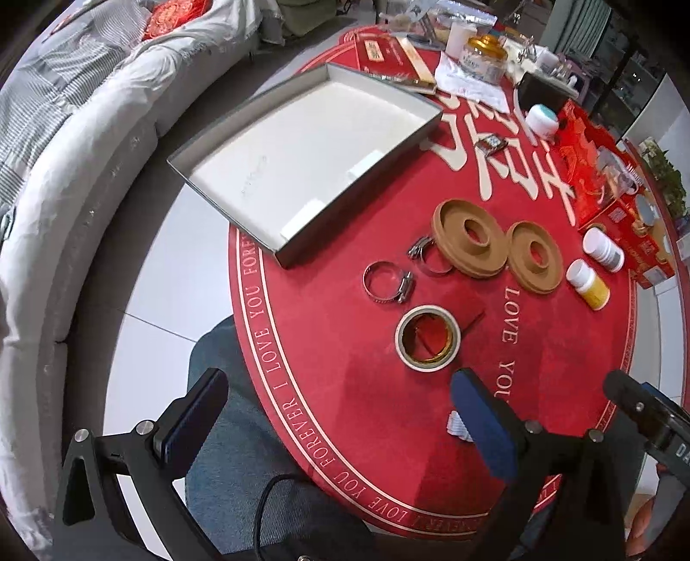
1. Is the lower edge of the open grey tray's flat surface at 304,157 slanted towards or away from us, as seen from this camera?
Towards us
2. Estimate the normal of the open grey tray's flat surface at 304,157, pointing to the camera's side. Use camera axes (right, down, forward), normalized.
[0.02, -0.34, -0.94]
